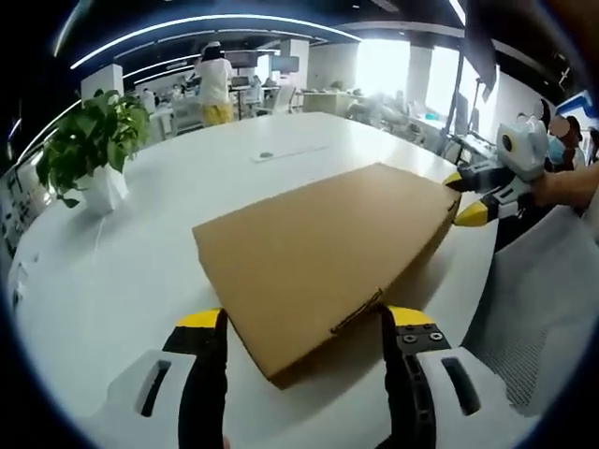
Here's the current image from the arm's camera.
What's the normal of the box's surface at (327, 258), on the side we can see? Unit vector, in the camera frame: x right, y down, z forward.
[-0.06, -0.82, -0.57]
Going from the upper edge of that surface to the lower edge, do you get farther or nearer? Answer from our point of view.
Nearer.
